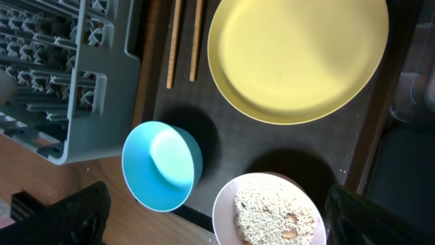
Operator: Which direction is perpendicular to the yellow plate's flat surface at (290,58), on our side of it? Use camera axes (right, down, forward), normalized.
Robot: x=-0.41, y=0.05, z=-0.91
